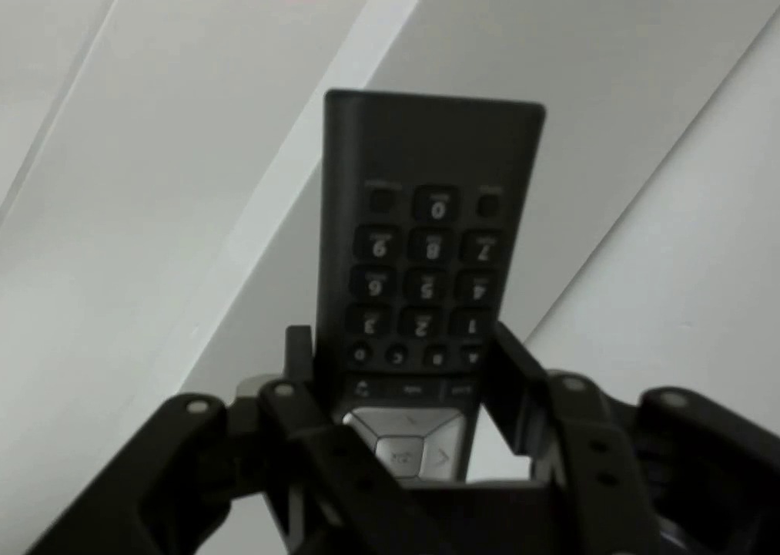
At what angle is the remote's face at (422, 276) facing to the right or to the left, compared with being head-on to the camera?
18 deg right
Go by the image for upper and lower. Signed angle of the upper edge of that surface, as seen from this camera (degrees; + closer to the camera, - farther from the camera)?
18
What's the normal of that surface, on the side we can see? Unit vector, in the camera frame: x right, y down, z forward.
x=0.25, y=0.30, z=-0.92
